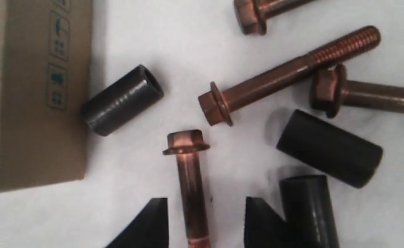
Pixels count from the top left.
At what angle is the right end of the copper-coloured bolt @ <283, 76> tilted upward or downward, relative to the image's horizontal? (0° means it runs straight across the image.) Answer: 25 degrees up
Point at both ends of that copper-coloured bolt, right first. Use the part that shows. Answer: <379, 31> and <203, 112>
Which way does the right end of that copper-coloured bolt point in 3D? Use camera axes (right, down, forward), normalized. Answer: x=0.91, y=-0.42, z=-0.06
